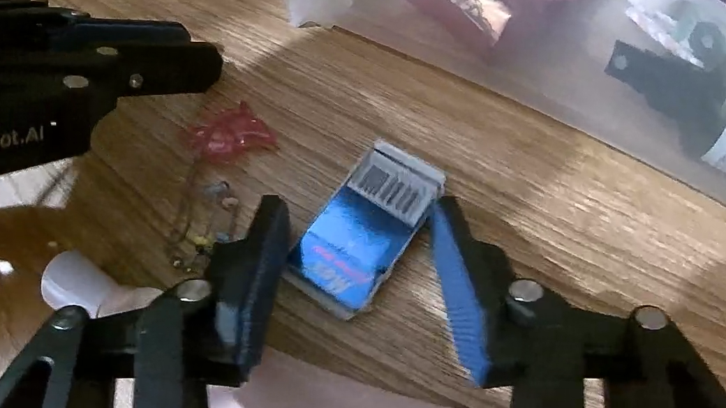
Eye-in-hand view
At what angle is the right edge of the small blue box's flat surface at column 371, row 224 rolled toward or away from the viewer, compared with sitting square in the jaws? 2° toward the viewer
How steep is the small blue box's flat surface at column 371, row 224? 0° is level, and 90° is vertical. 2°
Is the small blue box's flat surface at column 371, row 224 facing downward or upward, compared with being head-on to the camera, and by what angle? 22° upward
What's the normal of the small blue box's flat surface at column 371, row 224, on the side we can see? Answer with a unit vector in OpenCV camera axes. (-0.02, -0.42, -0.91)
